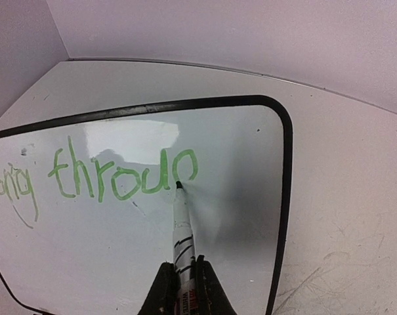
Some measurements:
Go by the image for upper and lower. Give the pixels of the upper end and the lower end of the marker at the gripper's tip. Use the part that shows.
(179, 181) and (188, 314)
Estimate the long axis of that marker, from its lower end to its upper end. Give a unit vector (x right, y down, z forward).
x=-0.11, y=-0.37, z=0.92
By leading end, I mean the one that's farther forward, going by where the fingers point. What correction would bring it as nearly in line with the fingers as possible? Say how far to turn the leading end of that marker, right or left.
turn it 3° right
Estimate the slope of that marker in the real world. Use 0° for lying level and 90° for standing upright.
29°
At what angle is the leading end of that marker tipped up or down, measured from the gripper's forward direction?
5° down
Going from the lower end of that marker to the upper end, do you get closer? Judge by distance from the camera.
no
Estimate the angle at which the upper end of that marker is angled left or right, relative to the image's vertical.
4° left
